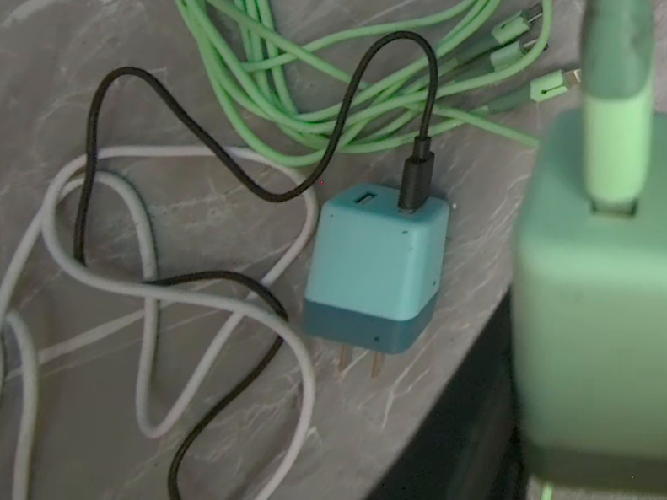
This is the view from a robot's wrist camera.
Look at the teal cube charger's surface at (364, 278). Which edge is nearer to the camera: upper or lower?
upper
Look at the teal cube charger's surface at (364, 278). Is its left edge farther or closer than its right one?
farther
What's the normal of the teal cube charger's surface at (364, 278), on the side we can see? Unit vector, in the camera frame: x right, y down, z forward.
(-0.50, 0.33, -0.80)
